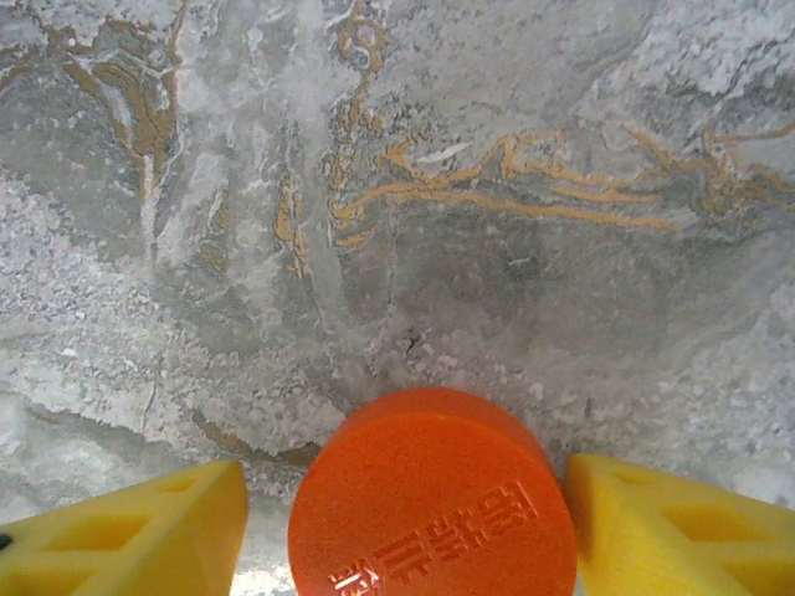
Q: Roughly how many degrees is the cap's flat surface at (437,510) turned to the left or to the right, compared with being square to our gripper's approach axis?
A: left by 6 degrees
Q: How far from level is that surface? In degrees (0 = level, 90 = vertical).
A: 1 degree
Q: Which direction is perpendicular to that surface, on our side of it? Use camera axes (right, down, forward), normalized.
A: x=-0.11, y=0.07, z=-0.99
